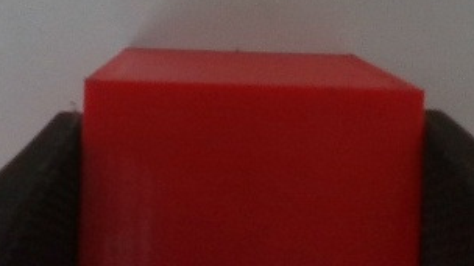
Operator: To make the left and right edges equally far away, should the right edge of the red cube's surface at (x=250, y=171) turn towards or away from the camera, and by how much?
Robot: Turn it towards the camera by 6°.
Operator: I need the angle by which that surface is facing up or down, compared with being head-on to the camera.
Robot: Down by 9°.
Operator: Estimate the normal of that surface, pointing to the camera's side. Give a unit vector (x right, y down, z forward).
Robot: [0.08, 0.11, -0.99]
